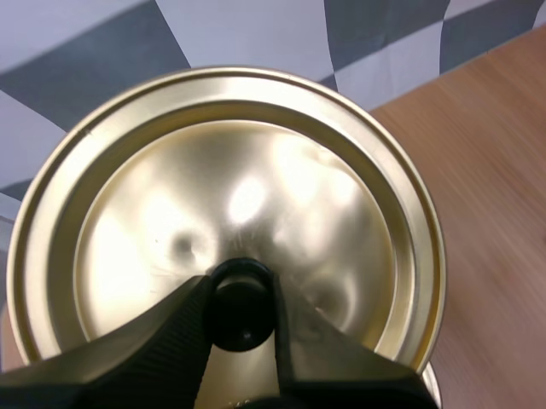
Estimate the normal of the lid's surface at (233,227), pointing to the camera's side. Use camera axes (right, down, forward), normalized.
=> (0.05, -0.04, -1.00)
